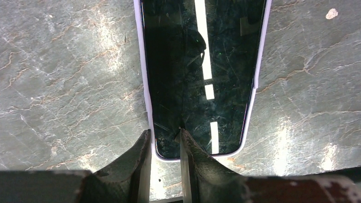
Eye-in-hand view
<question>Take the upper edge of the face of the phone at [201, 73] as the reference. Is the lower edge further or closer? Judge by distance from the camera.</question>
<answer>further</answer>
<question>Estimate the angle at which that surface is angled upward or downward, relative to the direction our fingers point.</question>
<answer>22 degrees upward</answer>
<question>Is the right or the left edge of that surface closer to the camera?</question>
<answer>the left edge</answer>
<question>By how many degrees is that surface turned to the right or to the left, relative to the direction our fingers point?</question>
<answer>3 degrees to the right</answer>
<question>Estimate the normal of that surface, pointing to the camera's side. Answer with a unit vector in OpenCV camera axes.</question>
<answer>[0.10, 0.44, -0.90]</answer>
